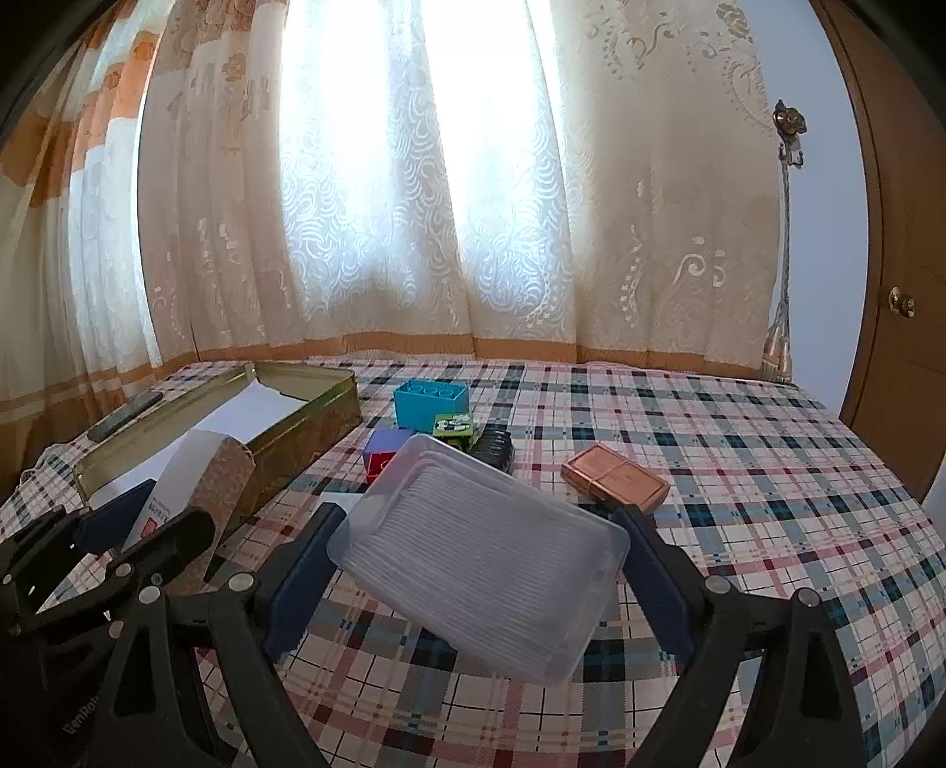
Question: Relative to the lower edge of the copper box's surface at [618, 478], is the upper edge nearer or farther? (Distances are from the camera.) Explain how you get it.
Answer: Normal (right, down, forward): (-0.12, -0.89, -0.44)
Result: Farther.

